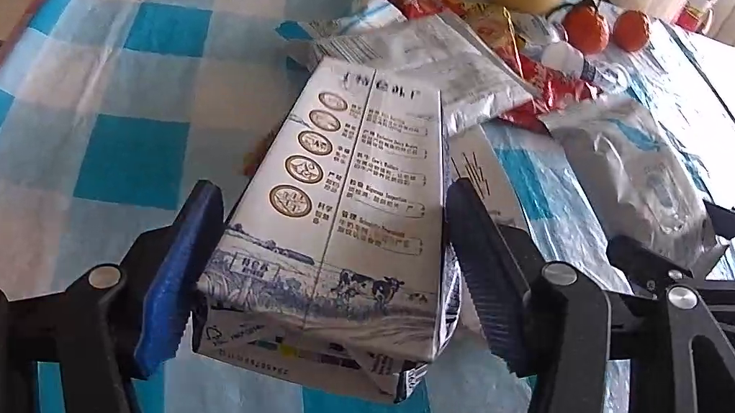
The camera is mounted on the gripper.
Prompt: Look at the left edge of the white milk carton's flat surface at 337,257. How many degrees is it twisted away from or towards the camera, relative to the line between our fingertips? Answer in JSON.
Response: {"direction": "towards", "degrees": 11}

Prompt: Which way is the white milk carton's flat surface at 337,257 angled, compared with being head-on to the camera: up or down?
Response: up

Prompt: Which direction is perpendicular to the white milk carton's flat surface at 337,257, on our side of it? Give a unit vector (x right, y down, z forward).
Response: x=0.24, y=-0.65, z=-0.72

